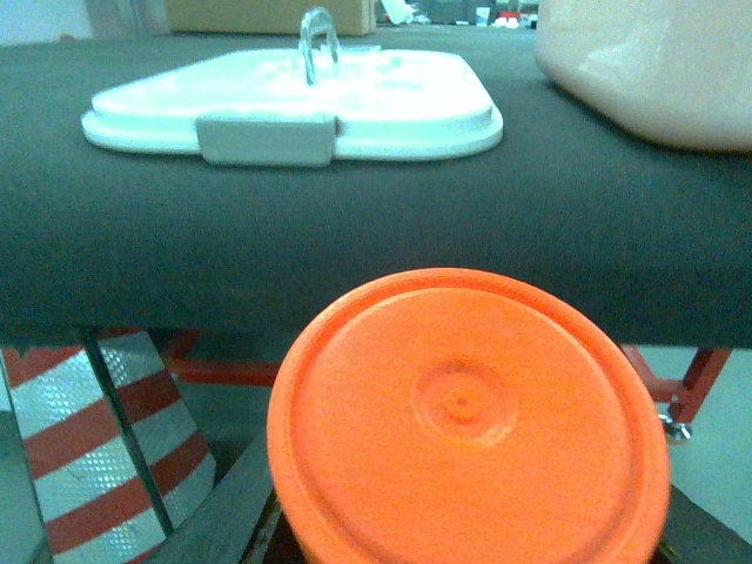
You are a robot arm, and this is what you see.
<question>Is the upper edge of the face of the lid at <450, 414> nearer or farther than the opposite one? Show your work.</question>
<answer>Normal (right, down, forward): x=0.00, y=-0.44, z=-0.90
Result: farther</answer>
